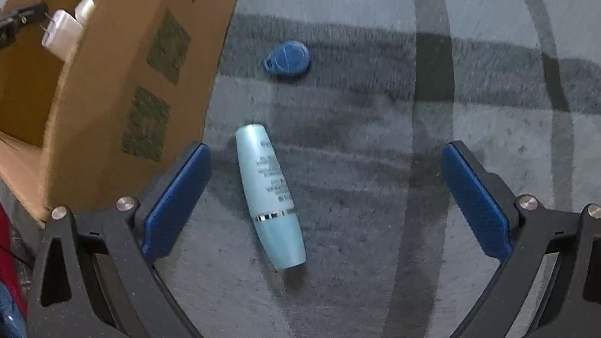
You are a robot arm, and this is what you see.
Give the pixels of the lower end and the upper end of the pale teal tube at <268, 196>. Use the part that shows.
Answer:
<293, 266> and <247, 125>
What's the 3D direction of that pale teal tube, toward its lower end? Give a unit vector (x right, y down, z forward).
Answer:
(0.31, 0.94, -0.14)
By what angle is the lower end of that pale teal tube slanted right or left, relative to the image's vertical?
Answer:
18° right
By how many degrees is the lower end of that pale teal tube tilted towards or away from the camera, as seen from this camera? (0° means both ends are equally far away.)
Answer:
4° towards
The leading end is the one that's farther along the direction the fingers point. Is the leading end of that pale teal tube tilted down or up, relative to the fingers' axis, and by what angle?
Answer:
47° up
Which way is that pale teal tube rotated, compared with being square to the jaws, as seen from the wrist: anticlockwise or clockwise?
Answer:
Anticlockwise
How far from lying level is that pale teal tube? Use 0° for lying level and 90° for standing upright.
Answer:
2°
